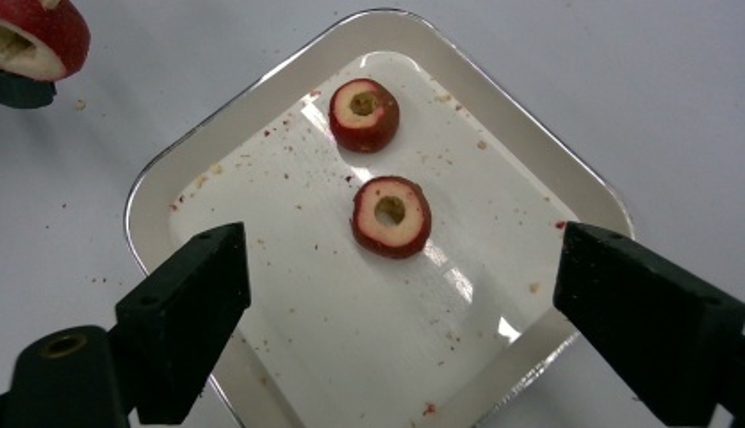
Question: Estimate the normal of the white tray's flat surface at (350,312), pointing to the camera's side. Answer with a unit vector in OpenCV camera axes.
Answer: x=-0.08, y=-0.26, z=-0.96

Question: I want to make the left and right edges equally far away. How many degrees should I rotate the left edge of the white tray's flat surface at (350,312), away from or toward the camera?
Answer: turn it 8 degrees toward the camera

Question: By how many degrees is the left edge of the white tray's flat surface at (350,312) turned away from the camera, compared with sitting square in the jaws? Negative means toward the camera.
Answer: 6

